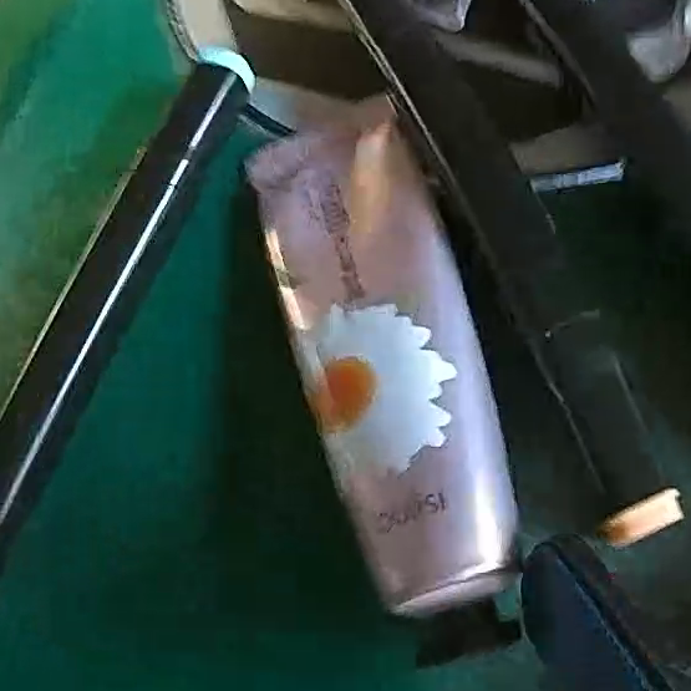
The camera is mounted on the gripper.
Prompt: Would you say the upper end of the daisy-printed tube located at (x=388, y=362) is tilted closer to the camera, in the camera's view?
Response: No.

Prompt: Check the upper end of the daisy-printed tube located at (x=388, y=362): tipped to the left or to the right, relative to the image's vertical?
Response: Left.

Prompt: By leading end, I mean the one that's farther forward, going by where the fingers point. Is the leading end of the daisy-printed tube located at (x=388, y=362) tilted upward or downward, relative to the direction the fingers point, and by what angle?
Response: 39° up.

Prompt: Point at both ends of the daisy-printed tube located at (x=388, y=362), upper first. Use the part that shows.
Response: (x=312, y=120) and (x=452, y=607)

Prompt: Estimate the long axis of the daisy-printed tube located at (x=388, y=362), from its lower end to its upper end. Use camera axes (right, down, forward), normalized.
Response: [-0.22, -0.82, 0.53]

